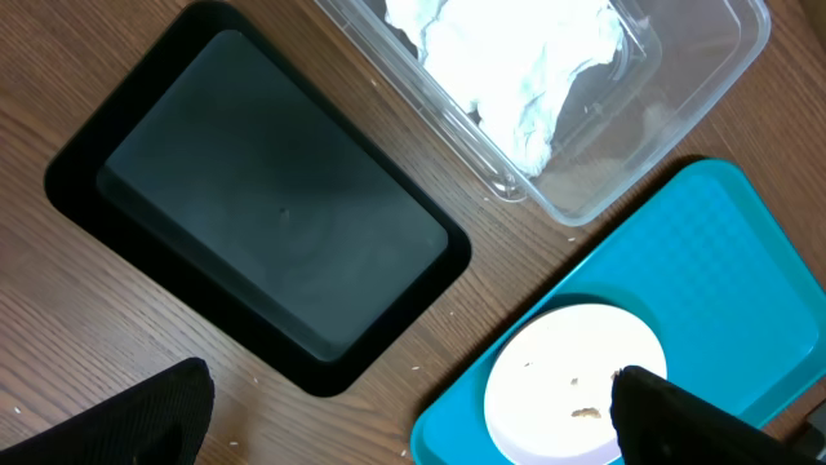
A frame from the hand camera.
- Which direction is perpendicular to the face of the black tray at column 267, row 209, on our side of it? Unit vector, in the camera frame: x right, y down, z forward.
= x=0.13, y=0.23, z=-0.96
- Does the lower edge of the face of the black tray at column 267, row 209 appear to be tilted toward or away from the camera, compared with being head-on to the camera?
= Away.
